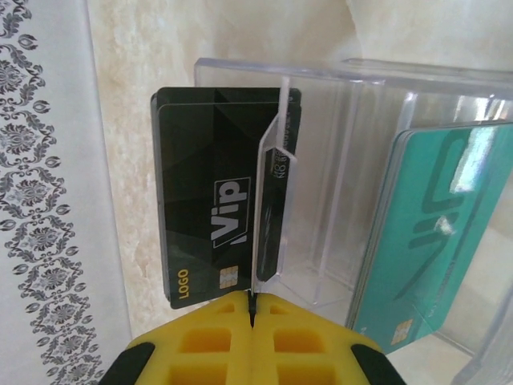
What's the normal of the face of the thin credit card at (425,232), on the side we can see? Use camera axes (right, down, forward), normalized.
[0.43, 0.41, -0.81]
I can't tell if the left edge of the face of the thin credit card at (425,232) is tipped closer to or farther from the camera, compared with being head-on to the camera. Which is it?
Closer
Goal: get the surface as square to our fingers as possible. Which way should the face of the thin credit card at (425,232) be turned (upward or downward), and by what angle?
Turn it up by 1 degree
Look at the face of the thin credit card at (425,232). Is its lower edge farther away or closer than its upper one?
Farther away
